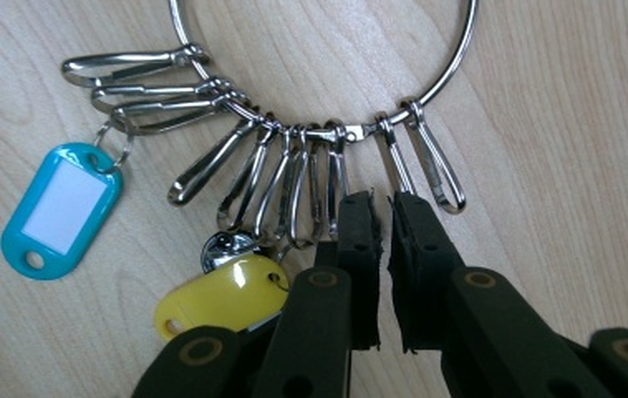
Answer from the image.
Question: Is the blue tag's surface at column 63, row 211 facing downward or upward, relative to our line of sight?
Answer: Down.

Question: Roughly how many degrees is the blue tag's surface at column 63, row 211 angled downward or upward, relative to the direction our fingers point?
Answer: Up by 4°.

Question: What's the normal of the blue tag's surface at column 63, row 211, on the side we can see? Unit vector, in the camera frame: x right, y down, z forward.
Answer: x=-0.01, y=0.24, z=-0.97

